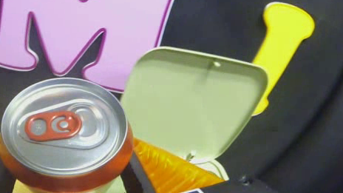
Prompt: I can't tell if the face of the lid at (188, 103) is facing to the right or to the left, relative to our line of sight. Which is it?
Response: To the right

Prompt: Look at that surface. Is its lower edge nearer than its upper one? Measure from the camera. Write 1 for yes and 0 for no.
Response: 0

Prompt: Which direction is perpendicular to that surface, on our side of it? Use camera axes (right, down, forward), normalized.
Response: x=0.16, y=0.47, z=-0.87

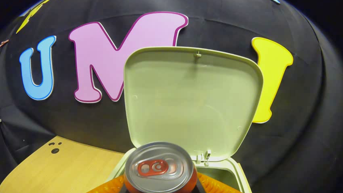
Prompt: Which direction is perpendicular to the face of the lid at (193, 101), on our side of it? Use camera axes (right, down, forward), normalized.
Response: x=-0.11, y=0.24, z=-0.96

